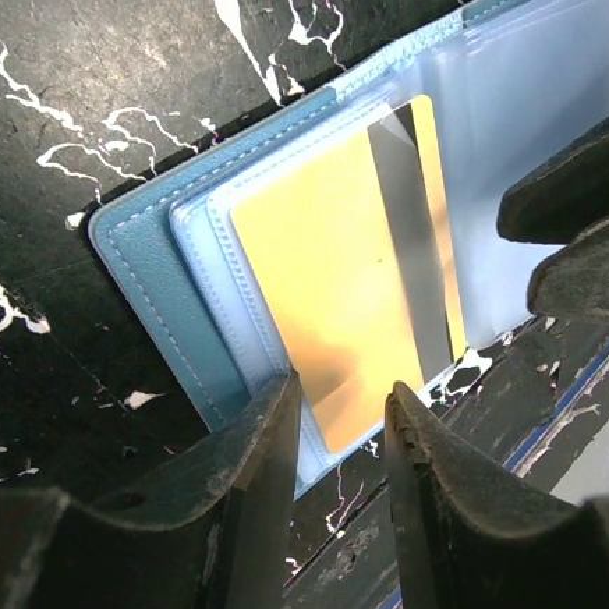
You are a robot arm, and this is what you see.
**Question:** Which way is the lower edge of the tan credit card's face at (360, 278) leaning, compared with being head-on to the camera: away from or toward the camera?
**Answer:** away from the camera

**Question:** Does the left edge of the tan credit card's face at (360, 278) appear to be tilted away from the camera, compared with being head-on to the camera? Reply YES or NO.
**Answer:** NO

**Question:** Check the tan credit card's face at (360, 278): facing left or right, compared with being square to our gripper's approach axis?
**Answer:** right

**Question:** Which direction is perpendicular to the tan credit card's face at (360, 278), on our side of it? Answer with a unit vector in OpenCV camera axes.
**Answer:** [0.56, 0.35, -0.75]

